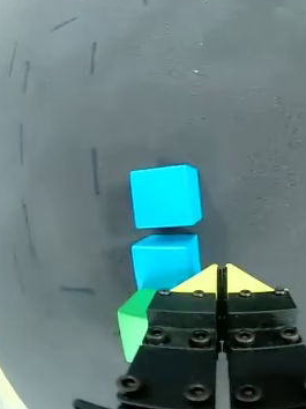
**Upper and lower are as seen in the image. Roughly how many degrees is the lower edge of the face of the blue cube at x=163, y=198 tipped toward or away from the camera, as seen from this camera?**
Away by 3 degrees.

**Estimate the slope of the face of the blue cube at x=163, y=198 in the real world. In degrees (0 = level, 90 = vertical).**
0 degrees.

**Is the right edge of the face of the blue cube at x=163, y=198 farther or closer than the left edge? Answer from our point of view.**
Closer.

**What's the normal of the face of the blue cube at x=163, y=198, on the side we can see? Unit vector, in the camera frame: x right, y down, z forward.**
(-0.35, 0.08, -0.93)

